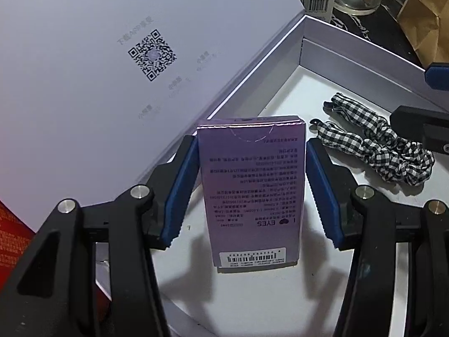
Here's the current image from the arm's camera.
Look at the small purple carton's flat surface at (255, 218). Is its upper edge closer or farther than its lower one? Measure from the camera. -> Closer.
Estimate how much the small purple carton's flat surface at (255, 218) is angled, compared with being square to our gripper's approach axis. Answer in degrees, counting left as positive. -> -3
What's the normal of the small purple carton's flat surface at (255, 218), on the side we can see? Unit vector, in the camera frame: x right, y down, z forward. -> (-0.03, 0.47, -0.88)
